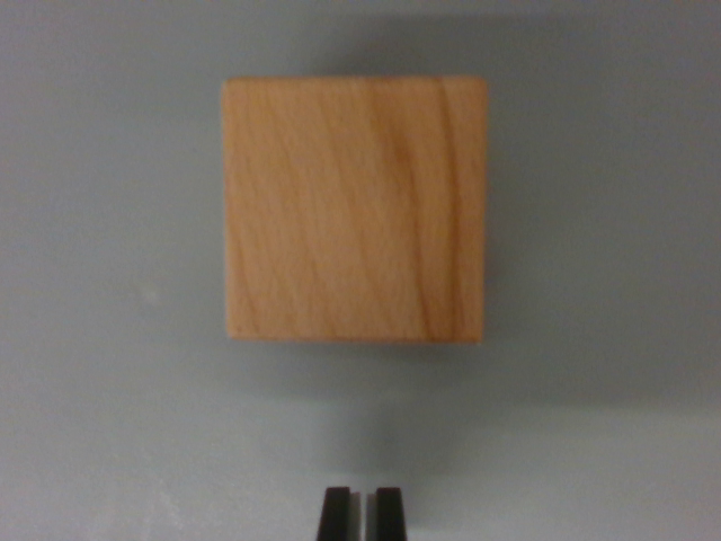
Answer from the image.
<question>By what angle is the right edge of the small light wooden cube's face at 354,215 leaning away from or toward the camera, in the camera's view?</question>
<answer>2 degrees toward the camera</answer>
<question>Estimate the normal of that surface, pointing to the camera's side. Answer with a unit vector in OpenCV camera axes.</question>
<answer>[-0.03, 0.06, -1.00]</answer>
